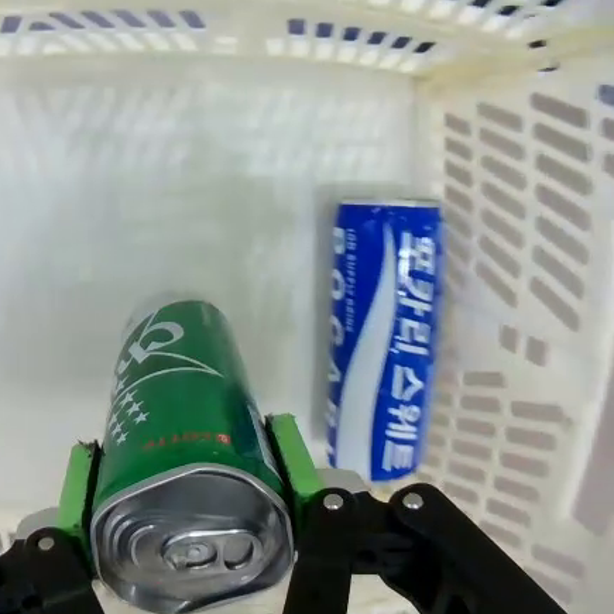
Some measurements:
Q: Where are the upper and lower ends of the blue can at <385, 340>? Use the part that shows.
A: <389, 199> and <370, 480>
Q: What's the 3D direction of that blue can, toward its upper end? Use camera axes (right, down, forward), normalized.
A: x=0.02, y=-0.98, z=-0.18
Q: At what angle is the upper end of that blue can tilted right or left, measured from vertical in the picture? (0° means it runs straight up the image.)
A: 4° right
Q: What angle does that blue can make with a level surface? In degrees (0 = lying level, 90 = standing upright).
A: 3°
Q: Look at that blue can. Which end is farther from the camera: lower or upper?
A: The lower end
